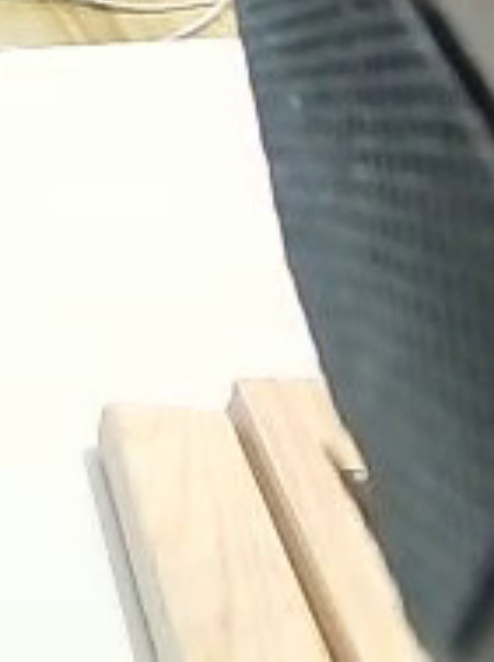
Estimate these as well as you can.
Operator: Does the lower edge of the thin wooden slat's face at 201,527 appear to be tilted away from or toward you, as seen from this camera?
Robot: Toward
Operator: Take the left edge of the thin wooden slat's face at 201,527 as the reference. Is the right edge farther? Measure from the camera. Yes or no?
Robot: Yes
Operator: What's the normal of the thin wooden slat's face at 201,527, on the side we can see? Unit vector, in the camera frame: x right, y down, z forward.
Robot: [0.17, -0.74, -0.65]
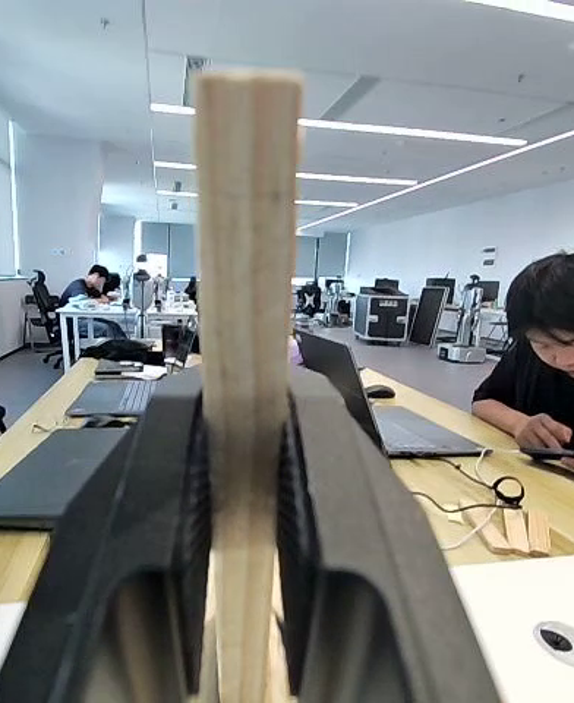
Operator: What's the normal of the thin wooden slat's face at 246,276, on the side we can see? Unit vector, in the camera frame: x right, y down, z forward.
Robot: [0.13, 0.40, -0.91]
